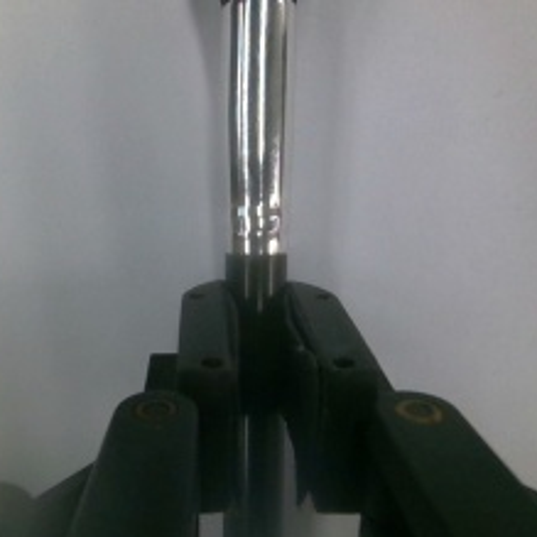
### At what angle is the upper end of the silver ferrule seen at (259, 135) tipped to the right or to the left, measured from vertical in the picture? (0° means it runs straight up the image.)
to the right by 2°

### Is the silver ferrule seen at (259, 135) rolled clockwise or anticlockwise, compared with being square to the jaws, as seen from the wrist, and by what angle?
clockwise by 1°

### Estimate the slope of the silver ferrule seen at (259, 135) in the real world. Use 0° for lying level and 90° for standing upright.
8°

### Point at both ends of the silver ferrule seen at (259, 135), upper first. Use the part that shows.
(263, 0) and (255, 254)

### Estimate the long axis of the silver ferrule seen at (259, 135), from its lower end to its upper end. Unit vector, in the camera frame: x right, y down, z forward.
x=0.03, y=-0.99, z=-0.11

